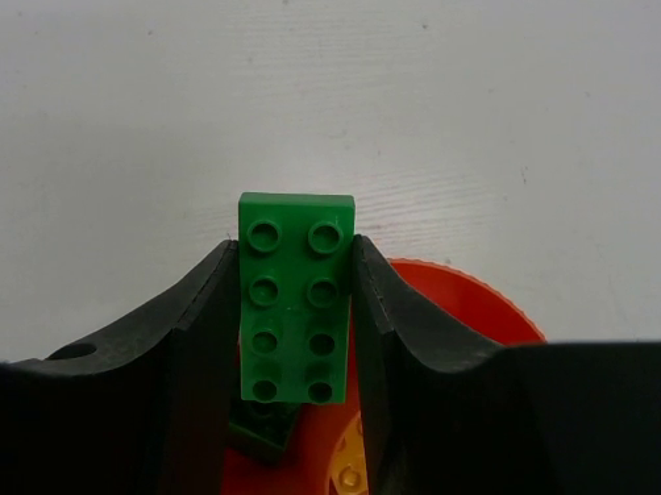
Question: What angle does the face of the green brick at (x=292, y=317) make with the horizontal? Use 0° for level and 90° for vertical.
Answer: 27°

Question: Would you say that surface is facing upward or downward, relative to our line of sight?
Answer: Down

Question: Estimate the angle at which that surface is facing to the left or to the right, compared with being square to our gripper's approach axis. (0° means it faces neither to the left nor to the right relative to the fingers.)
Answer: Left by 1°

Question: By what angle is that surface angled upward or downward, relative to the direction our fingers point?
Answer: Up by 40°

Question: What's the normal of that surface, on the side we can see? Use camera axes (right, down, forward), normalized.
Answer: (0.01, 0.30, -0.95)

